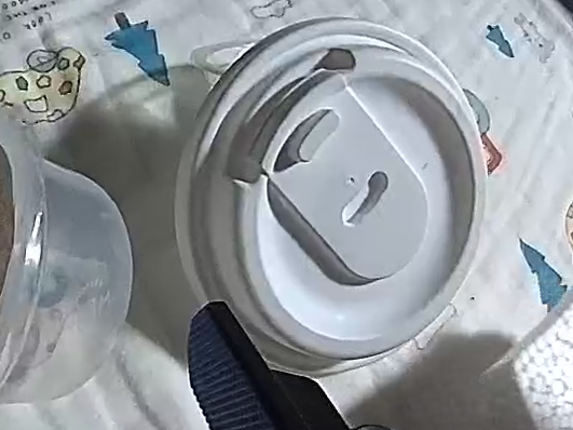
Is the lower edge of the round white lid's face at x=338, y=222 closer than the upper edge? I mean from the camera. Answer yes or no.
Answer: no
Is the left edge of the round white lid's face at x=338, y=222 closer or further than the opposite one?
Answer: closer
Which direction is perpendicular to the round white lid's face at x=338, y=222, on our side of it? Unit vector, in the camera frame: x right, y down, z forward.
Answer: x=0.42, y=0.22, z=-0.88
